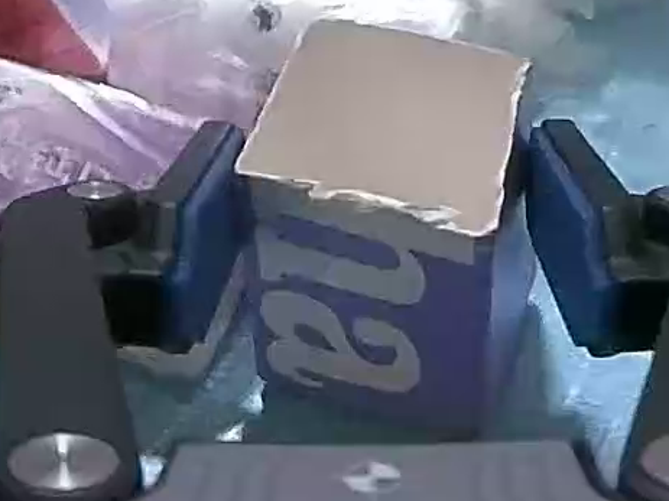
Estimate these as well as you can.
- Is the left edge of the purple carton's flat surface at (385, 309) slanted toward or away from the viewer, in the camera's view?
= away from the viewer
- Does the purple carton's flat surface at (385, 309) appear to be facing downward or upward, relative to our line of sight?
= downward
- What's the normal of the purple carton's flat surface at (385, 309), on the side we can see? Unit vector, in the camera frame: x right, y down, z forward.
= (-0.32, 0.70, -0.64)
